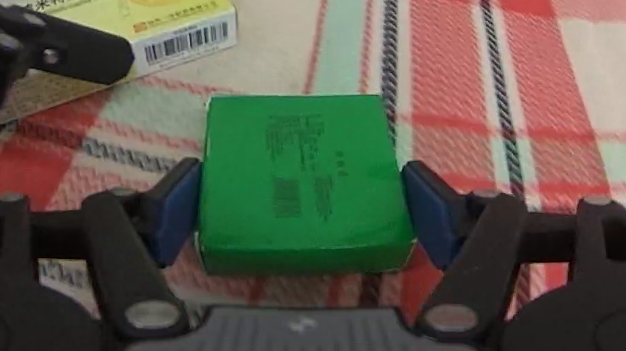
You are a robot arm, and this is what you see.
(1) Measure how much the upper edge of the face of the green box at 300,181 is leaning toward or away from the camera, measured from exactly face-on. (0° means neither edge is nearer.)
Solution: Away by 34 deg
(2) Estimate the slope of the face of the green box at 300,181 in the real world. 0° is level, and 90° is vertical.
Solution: 1 deg
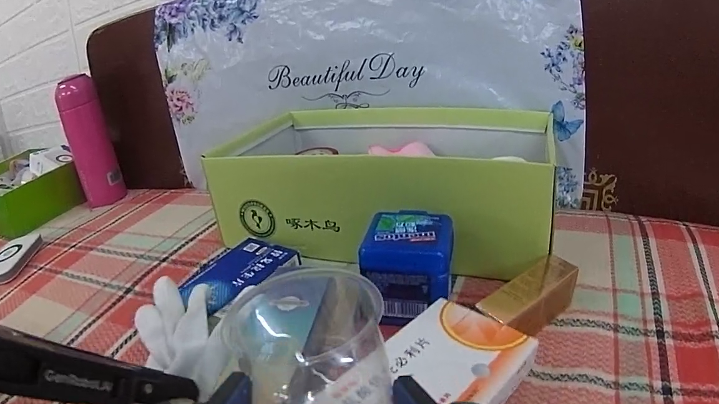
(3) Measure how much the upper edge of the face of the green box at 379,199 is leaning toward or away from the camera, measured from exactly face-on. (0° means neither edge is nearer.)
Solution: Toward by 26 deg
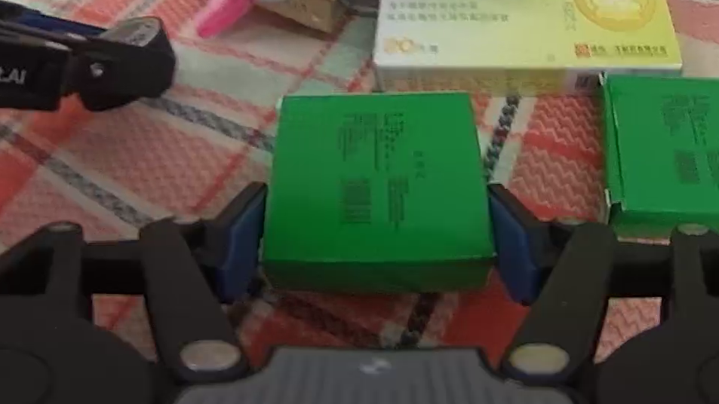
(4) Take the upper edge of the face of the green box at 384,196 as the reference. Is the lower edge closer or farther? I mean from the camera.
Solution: Closer
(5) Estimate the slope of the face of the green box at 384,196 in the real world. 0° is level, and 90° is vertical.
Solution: 3 deg
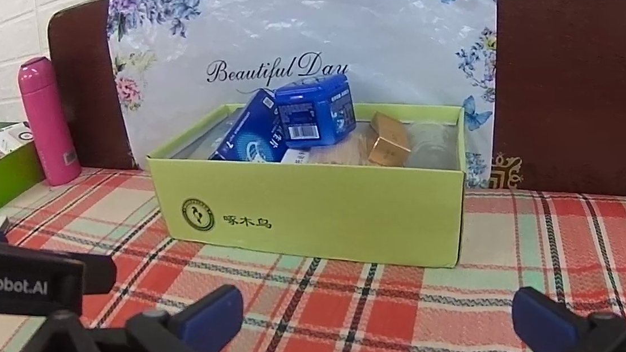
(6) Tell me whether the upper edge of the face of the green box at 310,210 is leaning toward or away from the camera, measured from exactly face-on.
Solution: Toward
